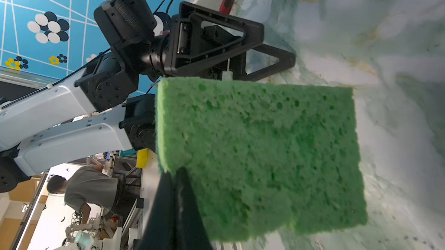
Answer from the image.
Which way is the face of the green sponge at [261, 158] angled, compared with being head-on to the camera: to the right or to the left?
To the right.
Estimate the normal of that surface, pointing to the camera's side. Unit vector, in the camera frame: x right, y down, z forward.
x=0.44, y=0.06, z=-0.89
